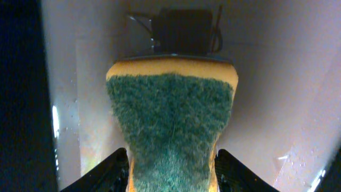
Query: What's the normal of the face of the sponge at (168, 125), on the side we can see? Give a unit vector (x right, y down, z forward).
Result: (-0.03, 0.27, -0.96)
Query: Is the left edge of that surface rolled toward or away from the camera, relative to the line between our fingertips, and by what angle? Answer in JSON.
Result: {"direction": "away", "degrees": 1}
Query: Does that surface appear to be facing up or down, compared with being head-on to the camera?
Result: down
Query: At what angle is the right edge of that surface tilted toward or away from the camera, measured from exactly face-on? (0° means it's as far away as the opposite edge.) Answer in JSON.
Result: {"direction": "toward", "degrees": 3}
